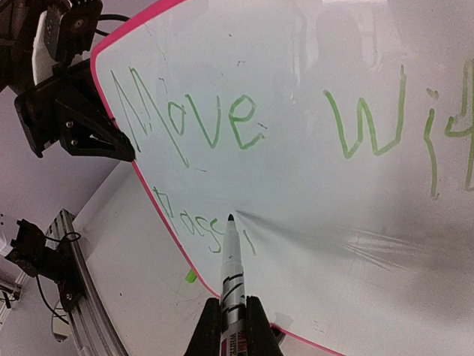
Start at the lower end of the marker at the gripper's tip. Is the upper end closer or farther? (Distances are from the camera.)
Farther
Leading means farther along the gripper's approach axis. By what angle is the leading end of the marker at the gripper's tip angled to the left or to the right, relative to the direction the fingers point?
Left by 1 degree
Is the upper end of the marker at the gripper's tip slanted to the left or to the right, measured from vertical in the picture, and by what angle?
Left by 1 degree
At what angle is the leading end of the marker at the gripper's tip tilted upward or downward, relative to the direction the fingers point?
Up by 3 degrees
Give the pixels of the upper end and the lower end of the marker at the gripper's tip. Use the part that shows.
231,214 and 234,355
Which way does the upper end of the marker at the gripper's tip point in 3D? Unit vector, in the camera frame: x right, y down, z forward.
(-0.03, -0.49, 0.87)
